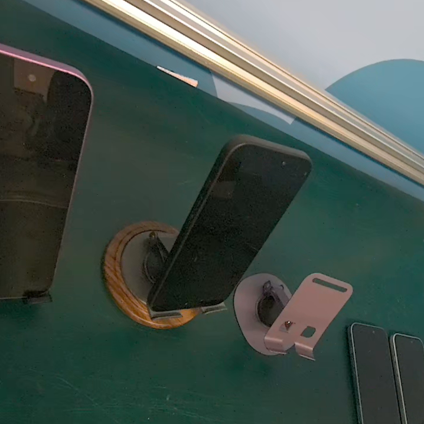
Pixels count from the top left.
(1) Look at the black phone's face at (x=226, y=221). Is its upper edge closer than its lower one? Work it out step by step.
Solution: Normal (right, down, forward): [0.35, 0.68, -0.65]
Result: Yep
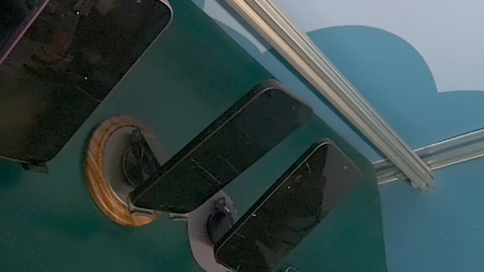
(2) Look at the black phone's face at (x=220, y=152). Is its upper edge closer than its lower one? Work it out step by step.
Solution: Normal (right, down, forward): [0.34, 0.79, -0.52]
Result: Yep
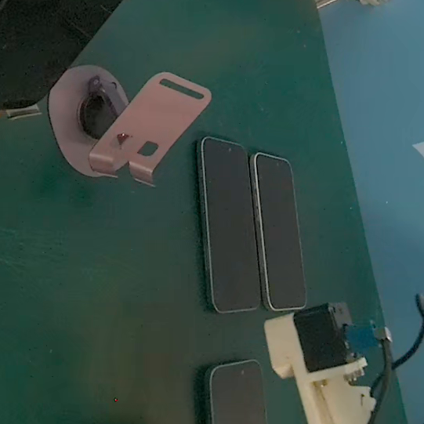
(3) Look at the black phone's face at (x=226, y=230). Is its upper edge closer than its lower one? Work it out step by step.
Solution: Normal (right, down, forward): [0.78, -0.15, -0.60]
Result: Nope
